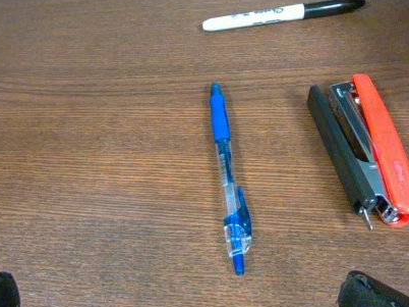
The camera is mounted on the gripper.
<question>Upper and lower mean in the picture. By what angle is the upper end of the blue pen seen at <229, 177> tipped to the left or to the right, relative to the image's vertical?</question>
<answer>9 degrees left</answer>
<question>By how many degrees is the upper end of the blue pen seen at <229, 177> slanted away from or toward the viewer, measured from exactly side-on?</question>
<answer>29 degrees away</answer>
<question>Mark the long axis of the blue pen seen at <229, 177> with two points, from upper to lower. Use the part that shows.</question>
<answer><213, 83> and <244, 274></answer>
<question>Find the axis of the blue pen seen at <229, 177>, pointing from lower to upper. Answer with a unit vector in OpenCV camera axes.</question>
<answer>x=-0.11, y=-0.85, z=0.52</answer>
